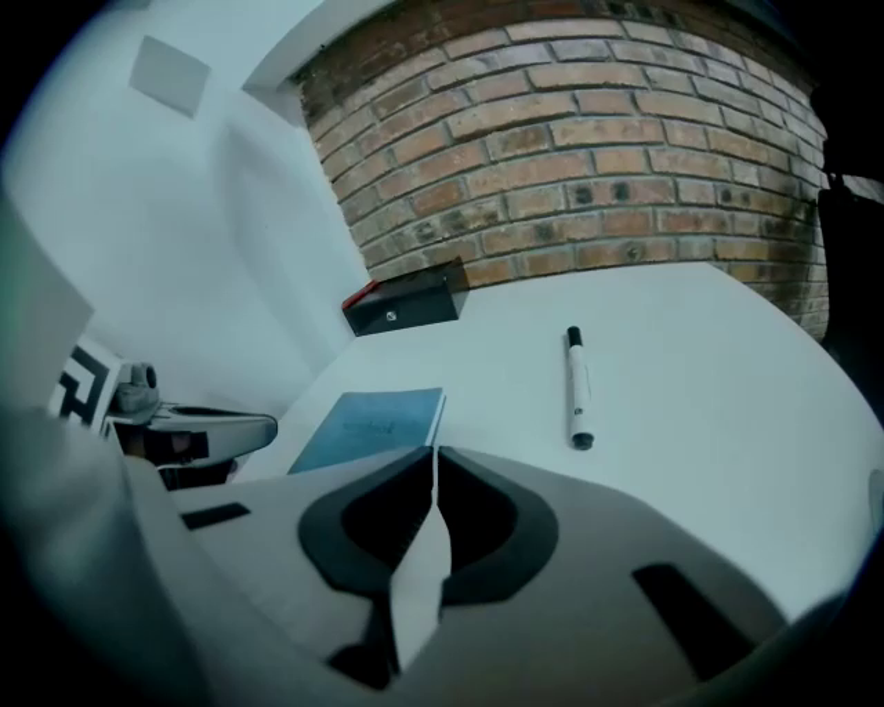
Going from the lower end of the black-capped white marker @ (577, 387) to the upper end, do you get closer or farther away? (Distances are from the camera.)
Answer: farther away
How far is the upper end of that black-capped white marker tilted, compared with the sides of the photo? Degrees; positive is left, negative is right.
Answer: 2
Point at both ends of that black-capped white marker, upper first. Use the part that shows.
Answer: (572, 326) and (577, 450)
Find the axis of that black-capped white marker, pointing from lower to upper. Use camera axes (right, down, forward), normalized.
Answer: [0.42, -0.61, 0.67]
